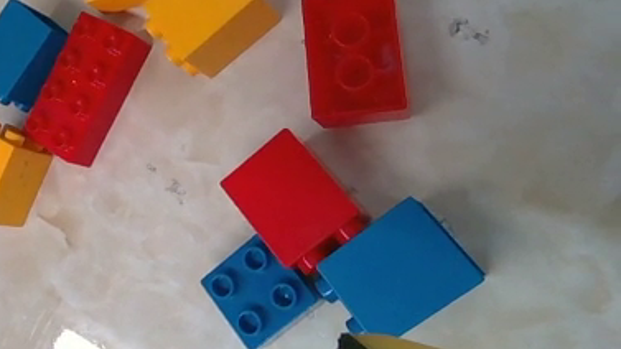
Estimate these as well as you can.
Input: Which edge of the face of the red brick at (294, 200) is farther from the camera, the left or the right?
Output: Left
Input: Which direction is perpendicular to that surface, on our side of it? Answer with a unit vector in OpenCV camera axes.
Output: x=-0.19, y=-0.09, z=-0.98
